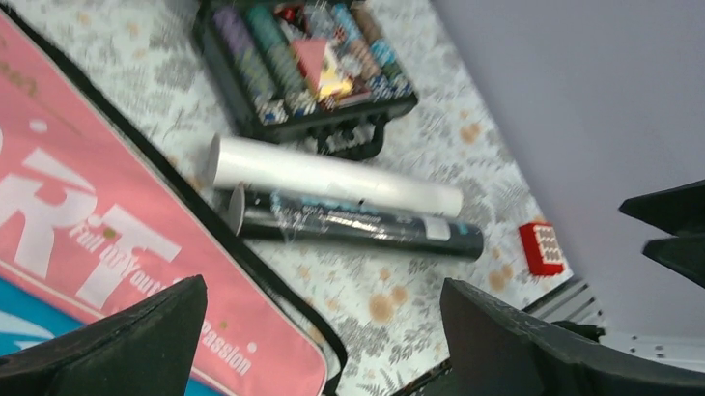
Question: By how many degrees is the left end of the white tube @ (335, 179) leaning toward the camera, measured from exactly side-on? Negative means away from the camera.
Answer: 31

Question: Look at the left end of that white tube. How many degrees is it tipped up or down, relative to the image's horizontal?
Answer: 11° up

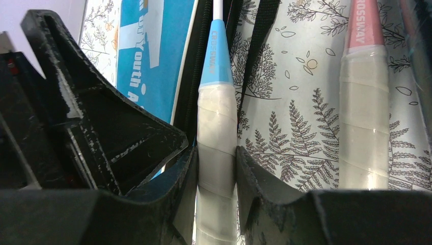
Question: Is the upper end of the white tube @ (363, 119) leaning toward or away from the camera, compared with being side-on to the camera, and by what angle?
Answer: 1° away from the camera

